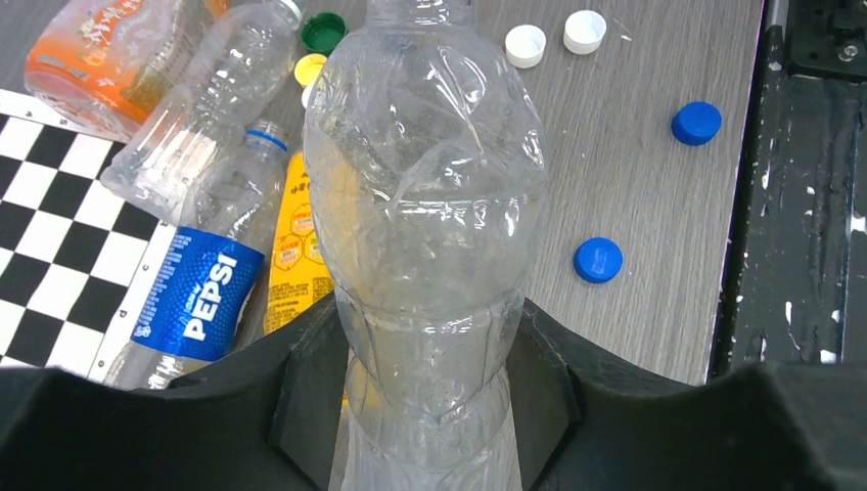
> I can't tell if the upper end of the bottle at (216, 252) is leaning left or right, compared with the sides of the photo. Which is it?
right
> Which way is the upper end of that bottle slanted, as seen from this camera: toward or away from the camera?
away from the camera
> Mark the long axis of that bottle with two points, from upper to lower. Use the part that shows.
(274, 124) and (152, 396)
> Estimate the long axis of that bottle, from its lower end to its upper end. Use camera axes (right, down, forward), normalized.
x=0.26, y=-0.91, z=0.32
